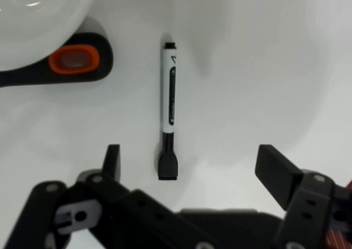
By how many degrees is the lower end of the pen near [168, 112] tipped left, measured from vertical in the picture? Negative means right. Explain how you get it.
Ends: lower [168, 180]; upper [169, 42]
Result: 0
